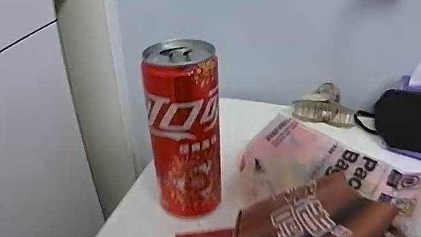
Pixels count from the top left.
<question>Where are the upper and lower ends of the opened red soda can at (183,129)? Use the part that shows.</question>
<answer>(175,39) and (192,218)</answer>
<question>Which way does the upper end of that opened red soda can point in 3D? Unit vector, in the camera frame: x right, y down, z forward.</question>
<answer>x=-0.05, y=-0.87, z=-0.50</answer>
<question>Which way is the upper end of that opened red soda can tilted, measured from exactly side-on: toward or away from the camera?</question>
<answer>Toward.</answer>
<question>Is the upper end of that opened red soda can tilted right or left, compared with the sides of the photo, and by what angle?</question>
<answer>Left by 6 deg.</answer>
